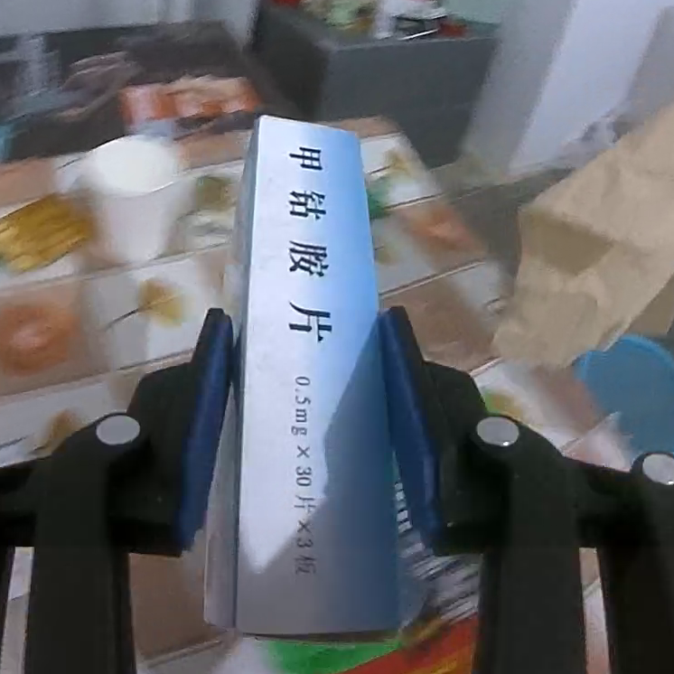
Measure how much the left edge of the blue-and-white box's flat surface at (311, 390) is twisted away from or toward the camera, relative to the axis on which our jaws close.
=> 12 deg toward
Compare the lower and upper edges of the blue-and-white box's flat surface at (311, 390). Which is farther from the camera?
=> Upper
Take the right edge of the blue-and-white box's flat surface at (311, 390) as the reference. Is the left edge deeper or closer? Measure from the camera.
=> Closer
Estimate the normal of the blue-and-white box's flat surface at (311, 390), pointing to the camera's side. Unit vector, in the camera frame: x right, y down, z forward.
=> [0.27, -0.45, -0.85]
